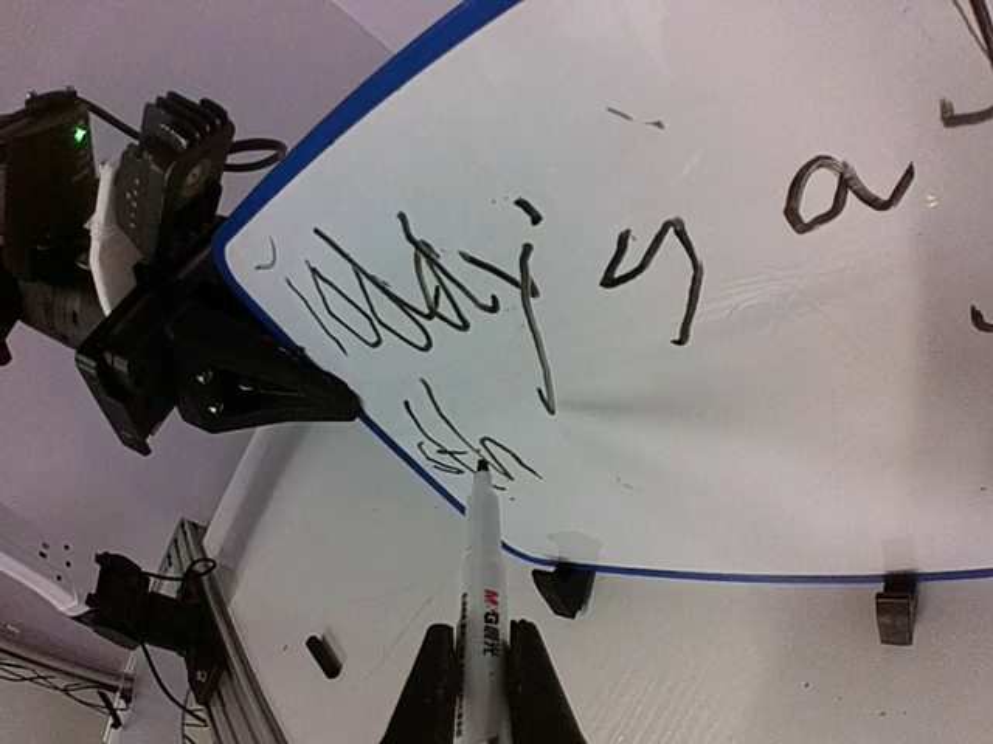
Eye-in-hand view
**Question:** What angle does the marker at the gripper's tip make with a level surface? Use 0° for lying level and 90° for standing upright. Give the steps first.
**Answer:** Ends: upper <484, 461>; lower <483, 743>
Axis, lower to upper (right, down, forward): (-0.02, -0.43, 0.90)
Up: (-0.64, -0.49, -0.60)
Result: 19°

